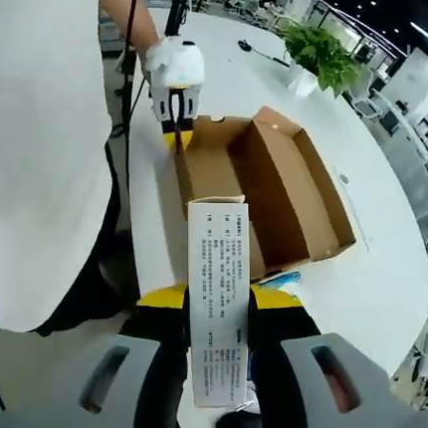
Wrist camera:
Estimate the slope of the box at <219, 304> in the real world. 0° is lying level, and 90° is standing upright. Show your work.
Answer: Ends: upper <217, 198>; lower <220, 407>
Axis, lower to upper (right, down, forward): (-0.02, -0.99, 0.10)
Up: (0.30, -0.40, -0.87)
Result: 18 deg
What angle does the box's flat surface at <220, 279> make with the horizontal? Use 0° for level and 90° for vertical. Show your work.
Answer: Normal (right, down, forward): (0.05, -0.11, -0.99)
Up: (0.30, -0.40, -0.87)
Result: 23 deg
